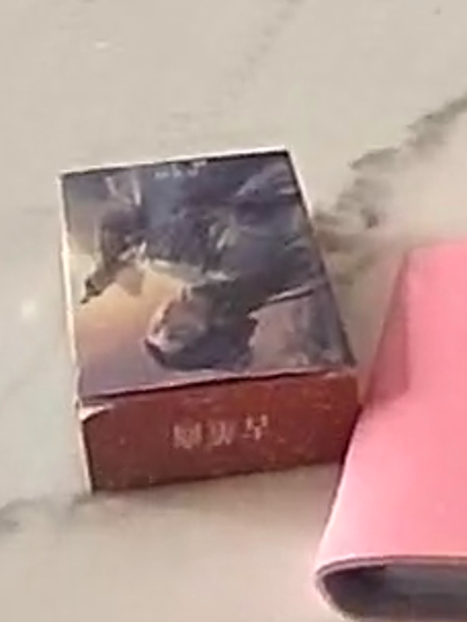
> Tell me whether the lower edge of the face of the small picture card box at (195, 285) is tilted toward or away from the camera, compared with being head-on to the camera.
toward the camera
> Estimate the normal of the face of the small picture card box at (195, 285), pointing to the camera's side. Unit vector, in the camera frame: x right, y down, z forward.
x=-0.04, y=-0.80, z=-0.60
